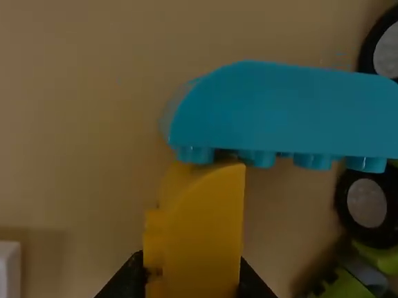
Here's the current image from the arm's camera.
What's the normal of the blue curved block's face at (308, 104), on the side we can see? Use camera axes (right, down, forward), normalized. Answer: (0.16, 0.10, -0.98)
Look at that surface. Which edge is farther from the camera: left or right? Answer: right
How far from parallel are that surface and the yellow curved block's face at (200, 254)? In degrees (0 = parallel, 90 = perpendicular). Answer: 4 deg
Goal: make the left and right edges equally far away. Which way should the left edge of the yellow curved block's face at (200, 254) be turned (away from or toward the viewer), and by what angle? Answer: turn it away from the viewer by 6 deg
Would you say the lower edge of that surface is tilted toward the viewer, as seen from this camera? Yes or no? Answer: no
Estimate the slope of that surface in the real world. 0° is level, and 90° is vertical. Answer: 7 deg
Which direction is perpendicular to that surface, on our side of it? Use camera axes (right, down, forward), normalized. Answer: (0.10, 0.08, -0.99)
